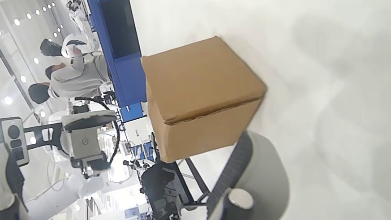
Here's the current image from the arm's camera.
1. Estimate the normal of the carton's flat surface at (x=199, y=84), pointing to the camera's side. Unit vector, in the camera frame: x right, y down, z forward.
x=0.07, y=-0.63, z=-0.77
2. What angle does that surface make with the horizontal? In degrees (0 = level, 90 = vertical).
89 deg.
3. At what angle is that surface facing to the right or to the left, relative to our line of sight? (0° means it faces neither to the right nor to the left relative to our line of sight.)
Right by 6 deg.
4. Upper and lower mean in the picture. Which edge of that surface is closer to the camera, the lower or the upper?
Lower.
